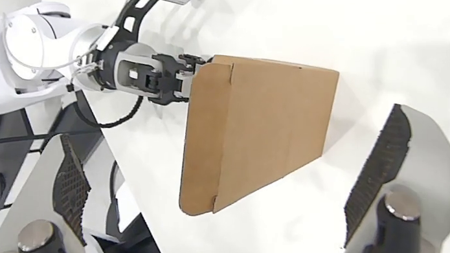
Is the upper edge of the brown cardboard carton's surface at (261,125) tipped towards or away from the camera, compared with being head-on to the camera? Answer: towards
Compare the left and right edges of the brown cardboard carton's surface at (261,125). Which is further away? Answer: right
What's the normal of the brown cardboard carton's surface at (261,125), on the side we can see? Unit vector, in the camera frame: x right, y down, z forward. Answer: [0.77, 0.23, -0.59]
